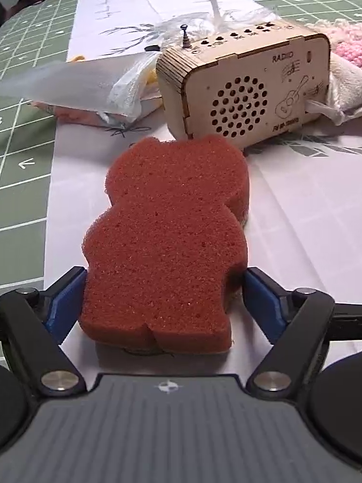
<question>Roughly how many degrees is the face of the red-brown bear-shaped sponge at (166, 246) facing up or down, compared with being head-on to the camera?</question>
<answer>35 degrees up</answer>
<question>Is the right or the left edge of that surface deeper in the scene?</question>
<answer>the left edge</answer>
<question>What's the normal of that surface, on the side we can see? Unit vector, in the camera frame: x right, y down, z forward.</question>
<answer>[-0.10, -0.58, -0.81]</answer>
